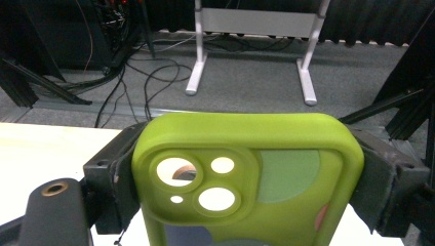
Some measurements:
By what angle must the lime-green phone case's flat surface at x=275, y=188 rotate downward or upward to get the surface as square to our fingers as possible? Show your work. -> Normal (right, down, forward): [0.01, 0.43, -0.90]
Fingers: [-0.01, -0.31, 0.95]
Result: turn it 8° upward
